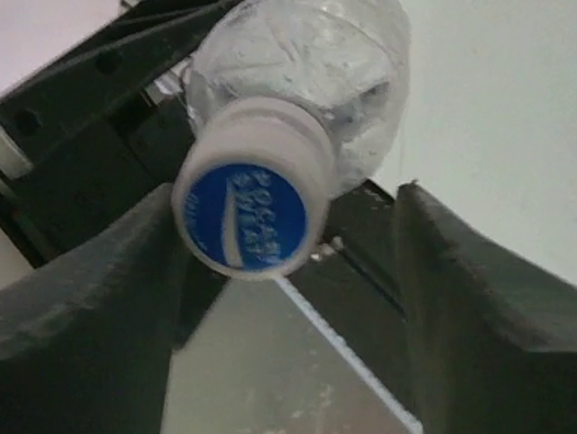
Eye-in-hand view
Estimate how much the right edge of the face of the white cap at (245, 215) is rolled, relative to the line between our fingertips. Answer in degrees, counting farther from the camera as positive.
-8

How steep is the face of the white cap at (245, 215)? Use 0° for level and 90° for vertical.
44 degrees

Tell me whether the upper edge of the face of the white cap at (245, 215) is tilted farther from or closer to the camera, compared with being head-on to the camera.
closer to the camera

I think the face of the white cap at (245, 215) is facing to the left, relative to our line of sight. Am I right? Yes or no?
yes

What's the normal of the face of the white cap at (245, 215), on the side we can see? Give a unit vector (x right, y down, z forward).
[-0.15, 0.45, -0.88]

